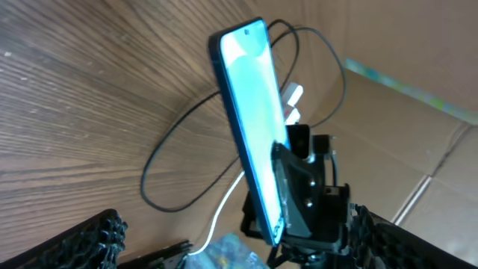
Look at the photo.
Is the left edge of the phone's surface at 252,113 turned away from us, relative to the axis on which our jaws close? No.
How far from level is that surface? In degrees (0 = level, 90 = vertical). 31°.
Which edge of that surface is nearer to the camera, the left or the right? The left edge.
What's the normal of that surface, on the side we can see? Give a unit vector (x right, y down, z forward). (0.87, -0.01, -0.49)
